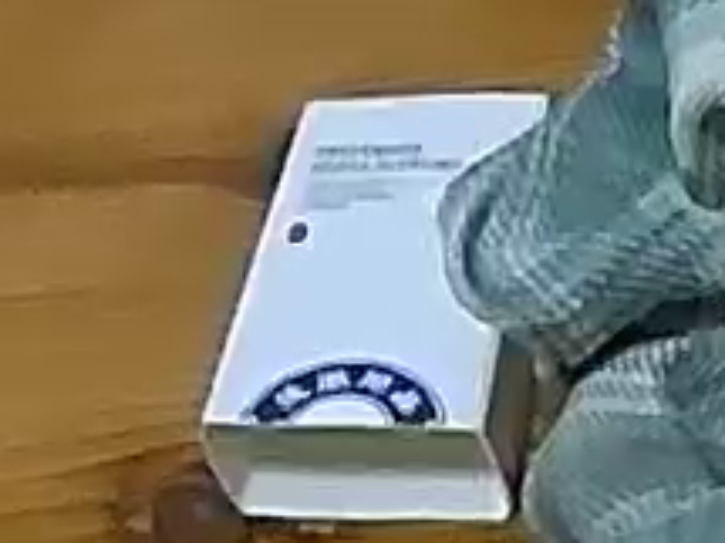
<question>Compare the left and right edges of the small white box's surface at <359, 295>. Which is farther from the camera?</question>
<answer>left</answer>
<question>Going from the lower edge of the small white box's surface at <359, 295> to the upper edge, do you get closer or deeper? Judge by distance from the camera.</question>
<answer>deeper</answer>
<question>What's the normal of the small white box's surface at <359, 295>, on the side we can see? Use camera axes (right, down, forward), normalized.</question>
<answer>x=-0.17, y=-0.76, z=-0.62</answer>
